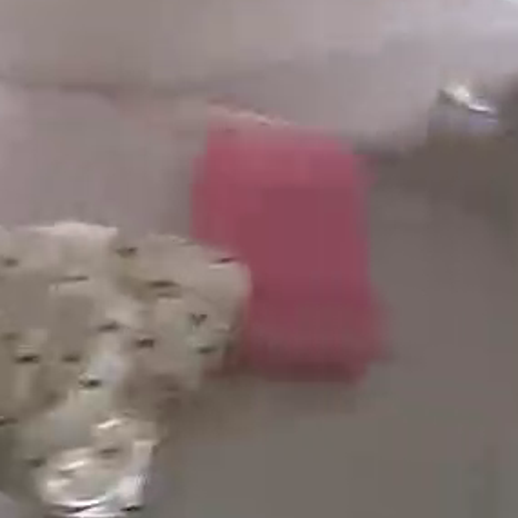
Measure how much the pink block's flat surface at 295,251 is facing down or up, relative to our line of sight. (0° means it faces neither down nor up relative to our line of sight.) 33° up
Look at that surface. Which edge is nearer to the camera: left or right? Left
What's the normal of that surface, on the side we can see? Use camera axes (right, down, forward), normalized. x=0.23, y=-0.53, z=-0.82
